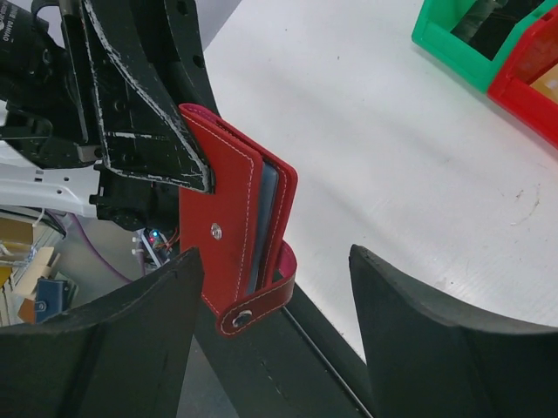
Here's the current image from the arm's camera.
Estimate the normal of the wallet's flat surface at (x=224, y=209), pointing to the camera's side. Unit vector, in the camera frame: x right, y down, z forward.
[-0.75, 0.21, -0.63]

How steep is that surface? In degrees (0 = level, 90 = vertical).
34°

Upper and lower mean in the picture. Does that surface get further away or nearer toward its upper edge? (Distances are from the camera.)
Nearer

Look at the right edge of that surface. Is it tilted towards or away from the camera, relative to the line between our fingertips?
Towards

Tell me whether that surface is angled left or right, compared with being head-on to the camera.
Left

